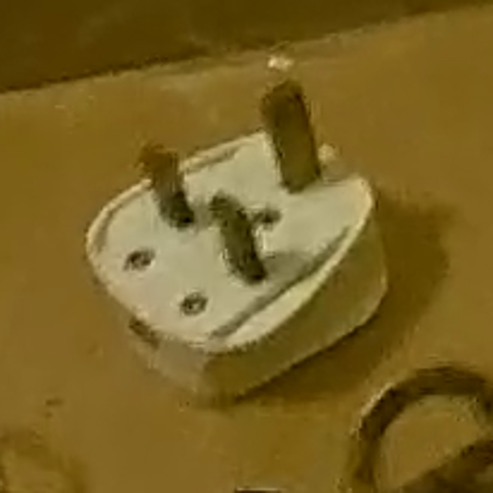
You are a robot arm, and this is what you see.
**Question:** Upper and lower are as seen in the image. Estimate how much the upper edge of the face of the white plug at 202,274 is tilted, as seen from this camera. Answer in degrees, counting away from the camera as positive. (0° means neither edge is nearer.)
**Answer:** 38

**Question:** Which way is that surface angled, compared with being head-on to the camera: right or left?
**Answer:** Left.

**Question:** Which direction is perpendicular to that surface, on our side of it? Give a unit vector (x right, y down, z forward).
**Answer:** [-0.20, -0.61, -0.77]

